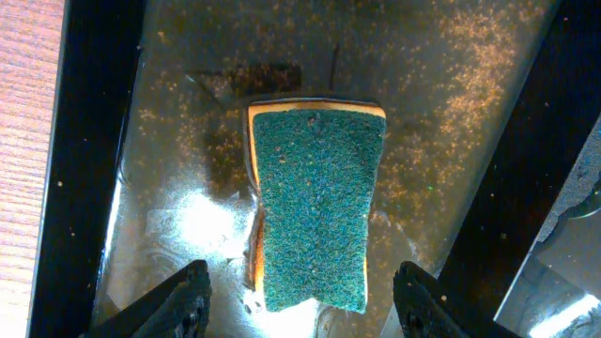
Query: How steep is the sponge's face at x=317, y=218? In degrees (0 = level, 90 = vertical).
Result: 4°.
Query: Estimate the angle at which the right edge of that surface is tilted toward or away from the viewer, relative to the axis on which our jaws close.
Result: Away by 4°.
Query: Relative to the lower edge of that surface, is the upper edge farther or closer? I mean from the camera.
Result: Closer.
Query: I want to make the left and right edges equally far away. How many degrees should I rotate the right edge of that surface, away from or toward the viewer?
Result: Turn it toward the viewer by 7°.
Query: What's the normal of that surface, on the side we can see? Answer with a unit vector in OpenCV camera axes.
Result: (0.05, 0.25, -0.97)
